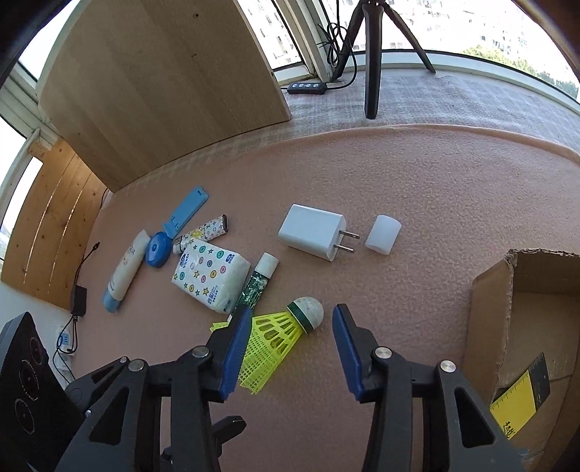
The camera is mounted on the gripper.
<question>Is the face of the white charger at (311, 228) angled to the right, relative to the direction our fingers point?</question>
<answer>No.</answer>
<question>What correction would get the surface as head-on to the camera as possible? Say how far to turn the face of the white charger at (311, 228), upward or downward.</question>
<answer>Turn it downward by 26°.</answer>
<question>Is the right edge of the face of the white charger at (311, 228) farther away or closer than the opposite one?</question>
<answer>Closer.</answer>
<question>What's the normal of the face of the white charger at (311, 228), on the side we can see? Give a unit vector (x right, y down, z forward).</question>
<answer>[-0.39, -0.39, -0.83]</answer>
